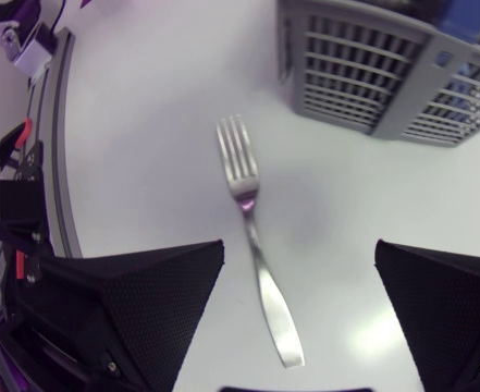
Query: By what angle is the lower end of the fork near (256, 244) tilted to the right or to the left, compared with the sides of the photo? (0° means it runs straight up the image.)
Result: 15° right
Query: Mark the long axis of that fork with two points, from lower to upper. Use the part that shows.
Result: (294, 367) and (228, 117)
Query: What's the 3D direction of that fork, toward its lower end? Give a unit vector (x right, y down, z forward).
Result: (0.21, 0.95, -0.22)
